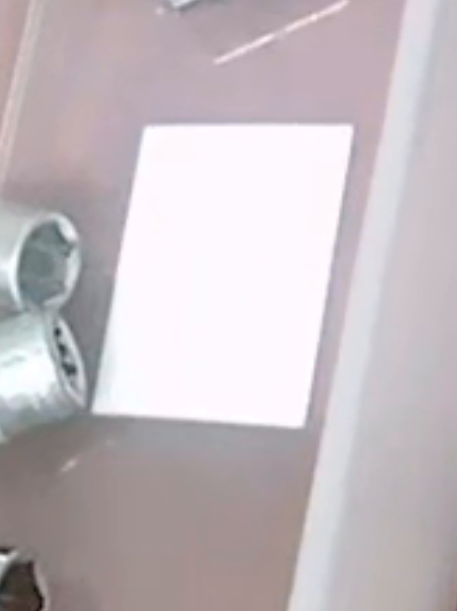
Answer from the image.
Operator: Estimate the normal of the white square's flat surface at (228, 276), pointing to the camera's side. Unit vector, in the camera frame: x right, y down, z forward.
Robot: (-0.34, -0.38, -0.86)
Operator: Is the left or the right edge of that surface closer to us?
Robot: right
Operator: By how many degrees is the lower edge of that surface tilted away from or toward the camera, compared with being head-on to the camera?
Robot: toward by 25 deg
